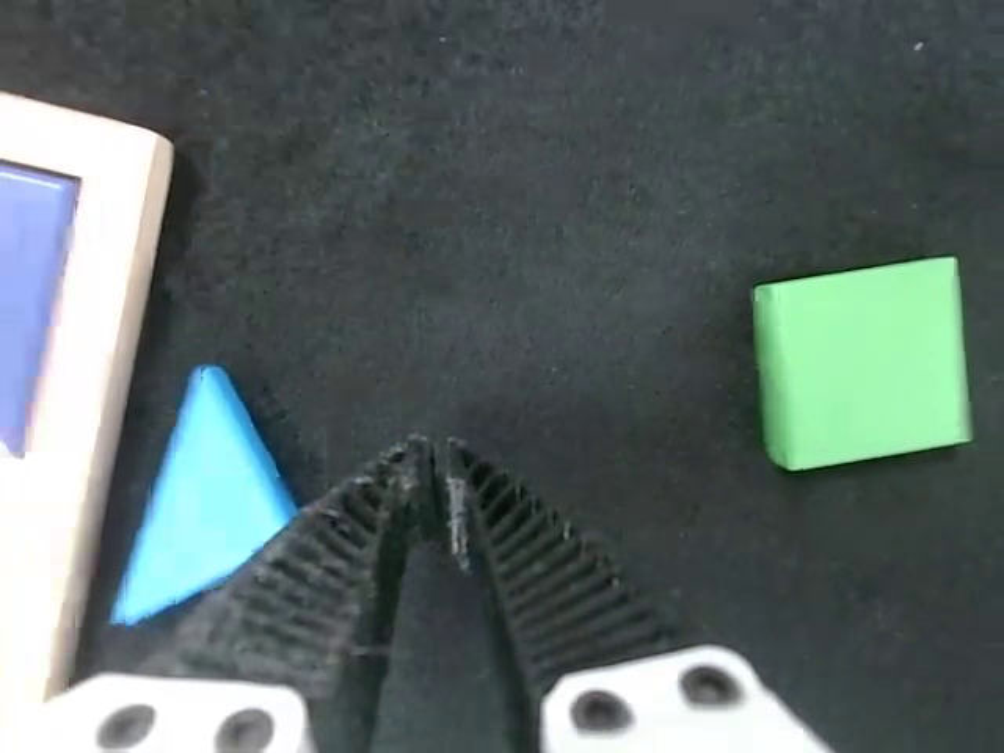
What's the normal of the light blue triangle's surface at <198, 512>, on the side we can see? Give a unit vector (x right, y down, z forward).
x=0.03, y=0.06, z=-1.00

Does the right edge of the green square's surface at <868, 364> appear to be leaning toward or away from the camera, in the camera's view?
Away from the camera

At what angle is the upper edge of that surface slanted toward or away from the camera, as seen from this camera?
5° toward the camera

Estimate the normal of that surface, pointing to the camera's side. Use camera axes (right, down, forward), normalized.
x=0.07, y=0.09, z=-0.99

